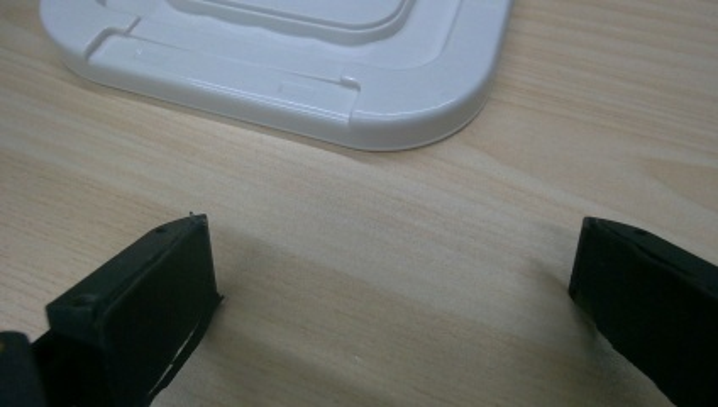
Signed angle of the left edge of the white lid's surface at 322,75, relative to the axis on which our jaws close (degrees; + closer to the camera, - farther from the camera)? -2
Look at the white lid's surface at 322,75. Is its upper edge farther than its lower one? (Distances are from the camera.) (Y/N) Y
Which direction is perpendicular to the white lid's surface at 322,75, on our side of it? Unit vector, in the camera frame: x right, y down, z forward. [-0.03, -0.48, -0.88]
